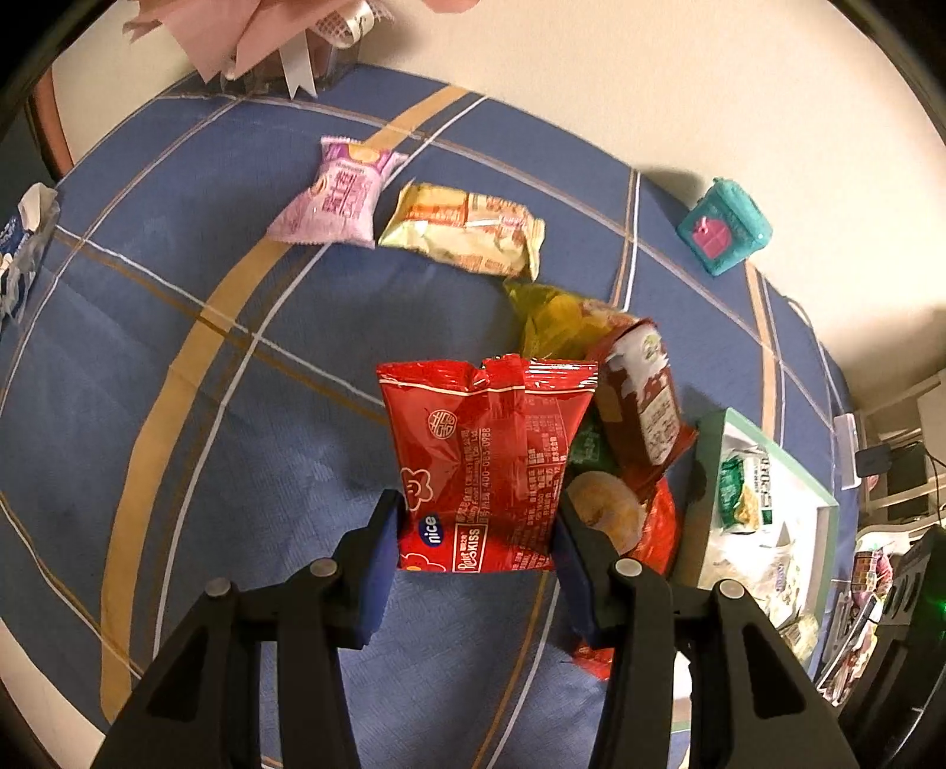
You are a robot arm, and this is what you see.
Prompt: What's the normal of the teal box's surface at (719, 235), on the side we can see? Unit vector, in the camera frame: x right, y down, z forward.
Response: [-0.76, 0.54, -0.36]

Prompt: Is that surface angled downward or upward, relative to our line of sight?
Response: Downward.

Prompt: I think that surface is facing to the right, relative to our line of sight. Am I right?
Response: No.

